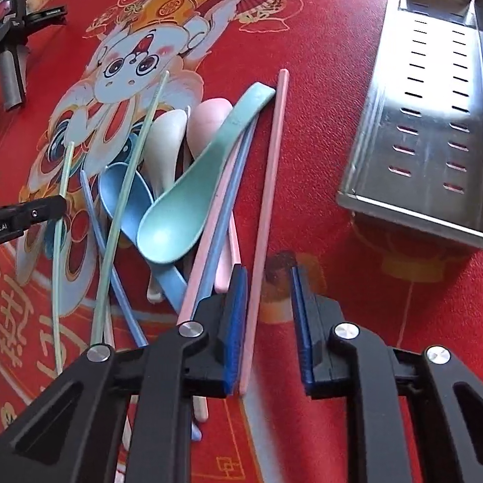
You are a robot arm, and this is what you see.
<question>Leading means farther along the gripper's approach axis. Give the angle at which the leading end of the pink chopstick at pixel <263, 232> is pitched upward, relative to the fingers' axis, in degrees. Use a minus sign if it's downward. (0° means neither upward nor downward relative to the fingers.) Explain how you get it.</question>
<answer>Ends: upper <284, 69>; lower <241, 394>
Axis, lower to upper (right, down, forward): x=0.15, y=-0.97, z=0.18
Fingers: x=0.08, y=-0.40, z=0.91
Result: 56</answer>
